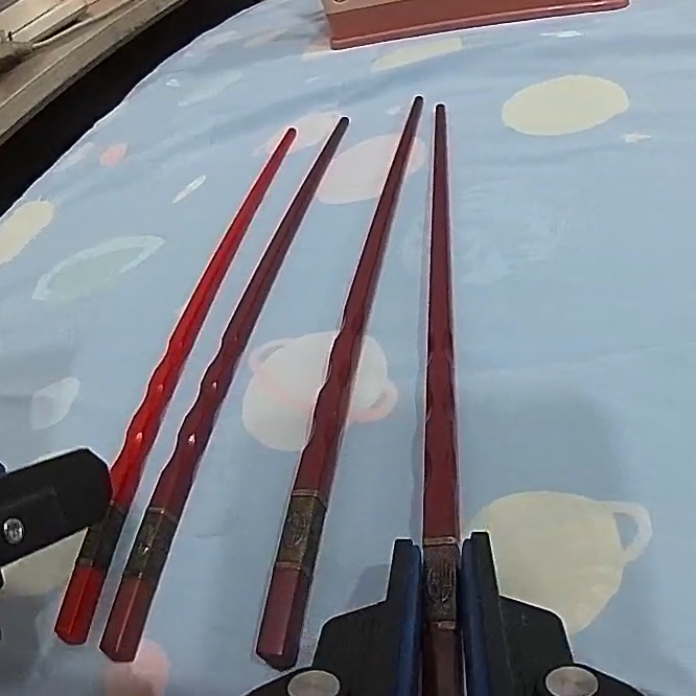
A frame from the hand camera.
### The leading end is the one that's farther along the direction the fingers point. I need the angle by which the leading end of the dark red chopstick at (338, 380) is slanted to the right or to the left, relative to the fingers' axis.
7 degrees to the right

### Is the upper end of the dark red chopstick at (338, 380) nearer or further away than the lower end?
further away

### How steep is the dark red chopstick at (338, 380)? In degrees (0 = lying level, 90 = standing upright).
1 degree

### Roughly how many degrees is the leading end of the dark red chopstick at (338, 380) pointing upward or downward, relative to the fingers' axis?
37 degrees upward

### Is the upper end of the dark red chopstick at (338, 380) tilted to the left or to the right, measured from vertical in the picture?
to the right

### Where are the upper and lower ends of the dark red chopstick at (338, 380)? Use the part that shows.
(419, 98) and (272, 667)

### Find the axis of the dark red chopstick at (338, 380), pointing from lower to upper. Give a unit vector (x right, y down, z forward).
(0.19, -0.73, 0.66)

